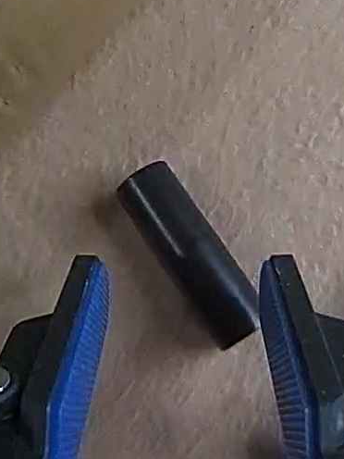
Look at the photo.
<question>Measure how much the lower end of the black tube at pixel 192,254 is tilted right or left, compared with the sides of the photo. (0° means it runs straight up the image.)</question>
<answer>34° right</answer>
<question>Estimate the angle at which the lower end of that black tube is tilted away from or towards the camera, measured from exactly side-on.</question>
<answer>6° towards the camera</answer>
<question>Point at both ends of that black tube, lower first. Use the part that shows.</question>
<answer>248,337 and 136,169</answer>
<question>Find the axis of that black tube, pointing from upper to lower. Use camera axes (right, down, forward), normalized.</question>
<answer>[0.54, 0.83, -0.16]</answer>
